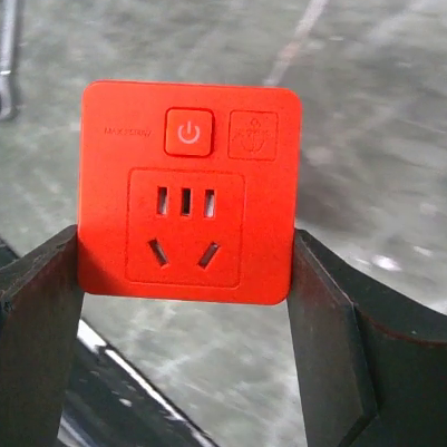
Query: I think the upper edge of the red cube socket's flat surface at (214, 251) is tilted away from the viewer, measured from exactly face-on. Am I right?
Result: no
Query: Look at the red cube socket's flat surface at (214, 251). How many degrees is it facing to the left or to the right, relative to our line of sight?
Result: left by 2°
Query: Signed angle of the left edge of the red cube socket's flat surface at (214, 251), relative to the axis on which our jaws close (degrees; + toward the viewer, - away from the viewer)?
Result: -3
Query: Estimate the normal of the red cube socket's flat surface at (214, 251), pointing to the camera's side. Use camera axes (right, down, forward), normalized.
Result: (-0.02, 0.16, -0.99)
